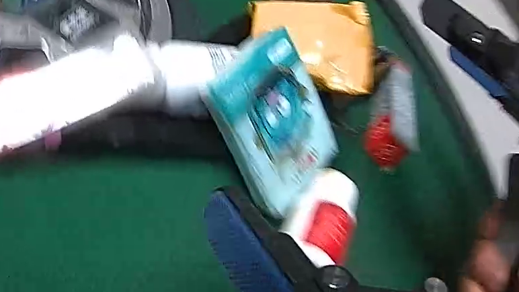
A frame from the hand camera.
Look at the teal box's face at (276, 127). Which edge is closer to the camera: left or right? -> left
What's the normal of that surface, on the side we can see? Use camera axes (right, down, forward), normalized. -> x=0.68, y=0.04, z=-0.73
